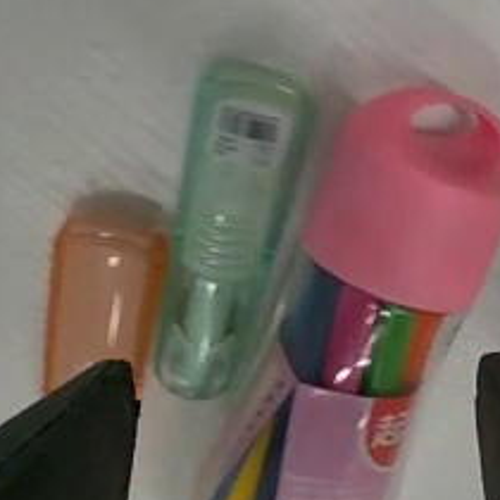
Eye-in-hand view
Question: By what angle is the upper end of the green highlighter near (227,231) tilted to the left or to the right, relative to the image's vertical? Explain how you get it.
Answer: Ends: upper (265,65); lower (189,398)
Result: 13 degrees right

